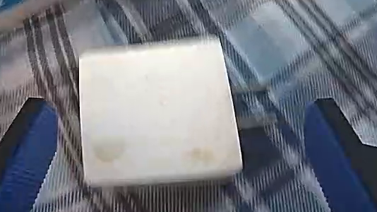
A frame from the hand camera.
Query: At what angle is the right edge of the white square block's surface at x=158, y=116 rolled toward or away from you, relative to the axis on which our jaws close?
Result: 0 deg
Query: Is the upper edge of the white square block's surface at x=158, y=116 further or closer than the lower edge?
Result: further
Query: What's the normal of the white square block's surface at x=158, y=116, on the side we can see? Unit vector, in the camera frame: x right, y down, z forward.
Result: [0.03, -0.31, -0.95]
